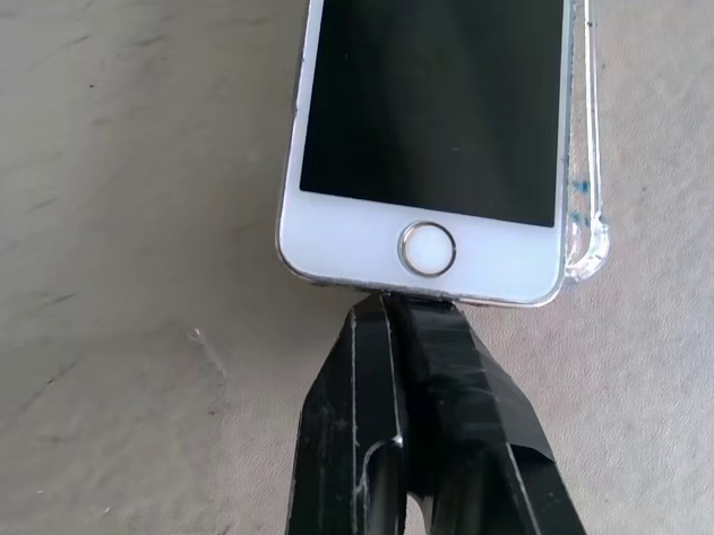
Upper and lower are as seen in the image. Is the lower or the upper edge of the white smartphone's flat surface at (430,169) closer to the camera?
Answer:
the lower edge
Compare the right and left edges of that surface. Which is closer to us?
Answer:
the left edge
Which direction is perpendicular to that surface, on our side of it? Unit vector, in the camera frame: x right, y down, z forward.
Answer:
(0.10, -0.08, -0.99)
